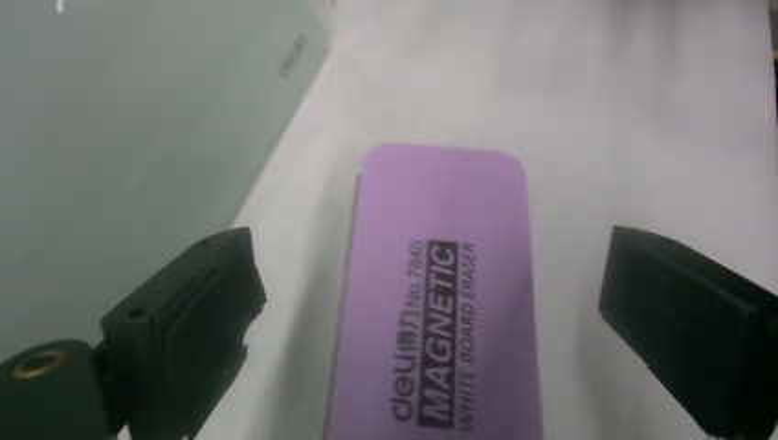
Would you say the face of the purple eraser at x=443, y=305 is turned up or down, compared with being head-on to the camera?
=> up
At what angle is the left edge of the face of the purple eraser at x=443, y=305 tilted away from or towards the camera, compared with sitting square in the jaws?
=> 2 degrees towards
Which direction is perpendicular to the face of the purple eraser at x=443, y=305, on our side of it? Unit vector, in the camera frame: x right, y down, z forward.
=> [0.03, -0.42, -0.91]
